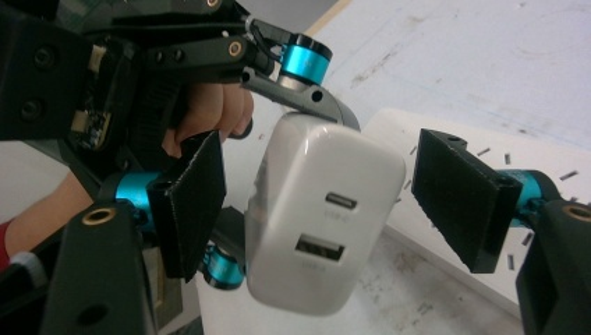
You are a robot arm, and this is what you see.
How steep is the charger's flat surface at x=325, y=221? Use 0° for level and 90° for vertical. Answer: 64°
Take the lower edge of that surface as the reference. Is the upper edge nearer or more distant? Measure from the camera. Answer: nearer
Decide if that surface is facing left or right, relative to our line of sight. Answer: right
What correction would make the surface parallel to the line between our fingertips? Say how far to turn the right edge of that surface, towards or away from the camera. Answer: turn it 5° towards the camera
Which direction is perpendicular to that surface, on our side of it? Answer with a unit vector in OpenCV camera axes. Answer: (0.09, 0.21, -0.97)
